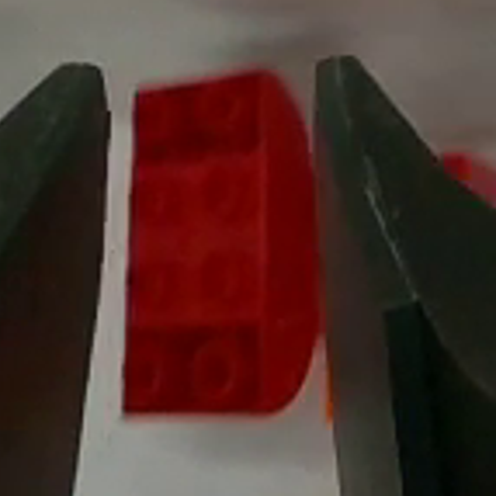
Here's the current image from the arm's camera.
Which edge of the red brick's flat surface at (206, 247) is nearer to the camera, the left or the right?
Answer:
The right edge
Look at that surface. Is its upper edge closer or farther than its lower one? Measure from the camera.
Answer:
Farther
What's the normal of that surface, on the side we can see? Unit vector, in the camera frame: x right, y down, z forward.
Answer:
x=-0.51, y=-0.14, z=-0.85
